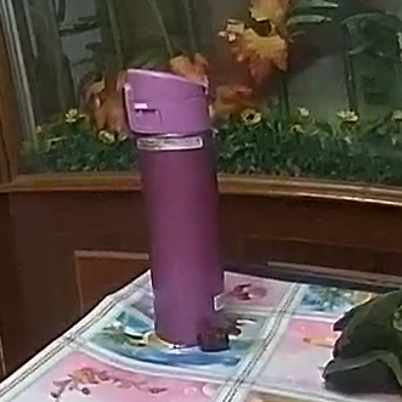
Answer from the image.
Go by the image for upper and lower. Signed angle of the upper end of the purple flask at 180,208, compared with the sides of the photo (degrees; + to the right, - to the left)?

-6

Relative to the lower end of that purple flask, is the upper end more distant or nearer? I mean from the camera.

Nearer.

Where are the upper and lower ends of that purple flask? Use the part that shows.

161,67 and 191,351

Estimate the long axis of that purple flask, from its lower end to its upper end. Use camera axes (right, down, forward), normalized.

x=-0.06, y=-0.98, z=-0.20

